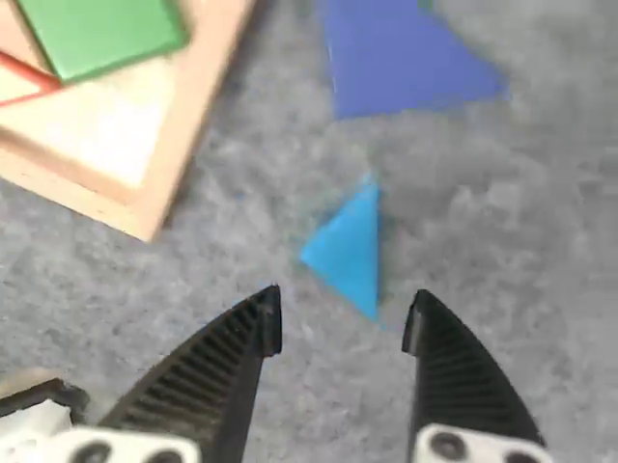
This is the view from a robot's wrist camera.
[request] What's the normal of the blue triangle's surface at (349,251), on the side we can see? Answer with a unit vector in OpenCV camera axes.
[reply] x=0.00, y=0.42, z=-0.91
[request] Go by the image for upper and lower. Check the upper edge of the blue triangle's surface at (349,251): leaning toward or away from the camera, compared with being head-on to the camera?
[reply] toward the camera
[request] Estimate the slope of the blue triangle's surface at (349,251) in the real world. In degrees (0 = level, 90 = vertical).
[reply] 2°
